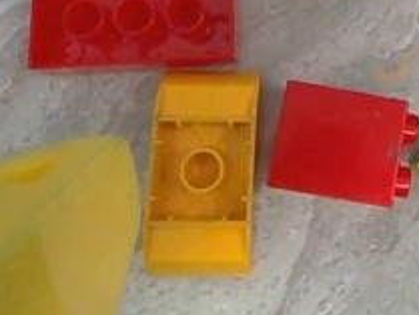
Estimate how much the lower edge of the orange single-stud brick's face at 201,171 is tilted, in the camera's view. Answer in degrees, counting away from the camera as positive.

-1

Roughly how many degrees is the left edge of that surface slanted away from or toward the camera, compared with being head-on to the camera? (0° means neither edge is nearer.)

14 degrees away.

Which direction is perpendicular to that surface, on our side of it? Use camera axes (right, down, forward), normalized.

x=-0.24, y=-0.04, z=-0.97

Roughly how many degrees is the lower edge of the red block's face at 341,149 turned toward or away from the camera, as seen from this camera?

1 degree away.

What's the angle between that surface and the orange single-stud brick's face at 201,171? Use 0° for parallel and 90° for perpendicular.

7 degrees.

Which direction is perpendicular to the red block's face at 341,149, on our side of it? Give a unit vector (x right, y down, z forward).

x=-0.14, y=0.03, z=-0.99

